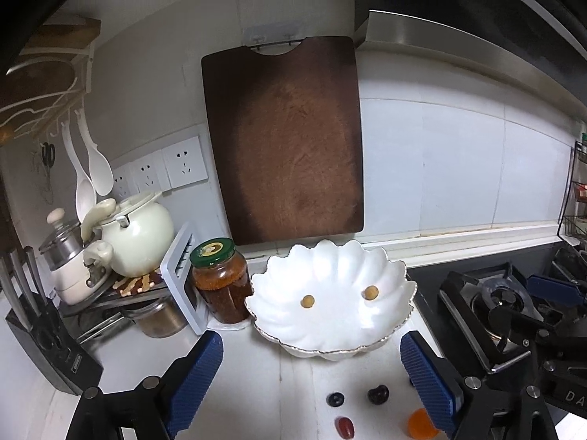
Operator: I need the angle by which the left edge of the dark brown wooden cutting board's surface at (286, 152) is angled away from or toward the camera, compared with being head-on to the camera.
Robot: 2° away
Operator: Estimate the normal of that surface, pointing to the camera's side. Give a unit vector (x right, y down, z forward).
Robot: (0.00, 0.38, -0.92)
